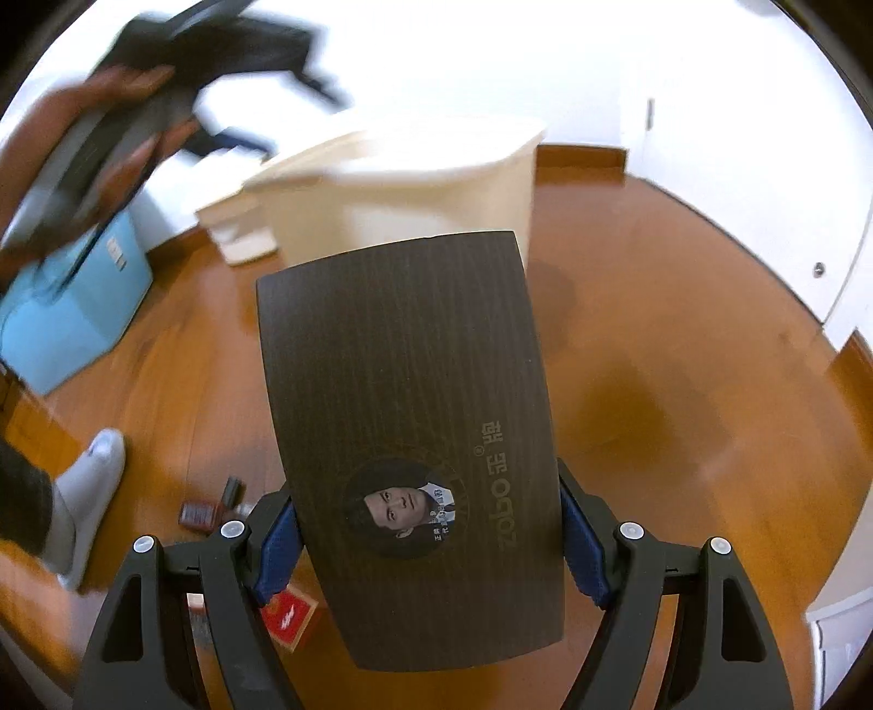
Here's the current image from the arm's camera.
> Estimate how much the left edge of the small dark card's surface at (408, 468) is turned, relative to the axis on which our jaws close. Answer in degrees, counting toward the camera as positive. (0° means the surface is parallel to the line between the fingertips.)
4
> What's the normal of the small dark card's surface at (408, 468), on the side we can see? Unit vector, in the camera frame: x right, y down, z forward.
x=0.08, y=-0.10, z=-0.99
